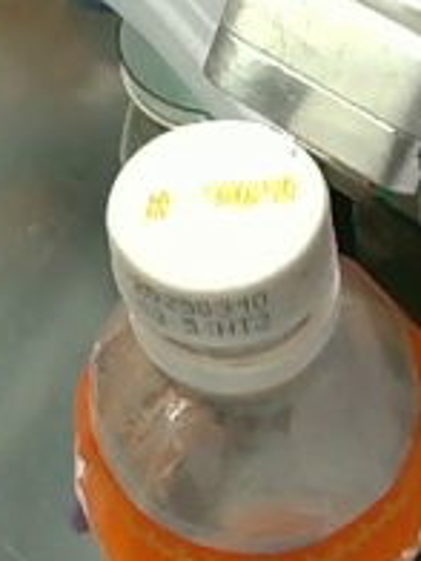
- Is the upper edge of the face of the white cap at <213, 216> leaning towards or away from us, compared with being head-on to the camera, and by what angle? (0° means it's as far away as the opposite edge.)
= Away by 33 degrees
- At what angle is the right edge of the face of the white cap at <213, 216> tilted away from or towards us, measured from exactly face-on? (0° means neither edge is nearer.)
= Towards by 10 degrees
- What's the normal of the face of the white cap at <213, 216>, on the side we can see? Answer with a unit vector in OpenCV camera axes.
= [-0.15, -0.49, -0.86]
